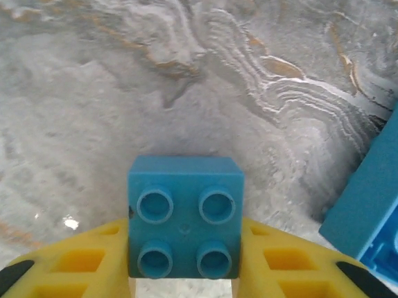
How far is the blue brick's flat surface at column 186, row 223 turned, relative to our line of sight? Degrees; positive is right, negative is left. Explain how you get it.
Normal (right, down, forward): [0.09, 0.18, -0.98]
Result: 3
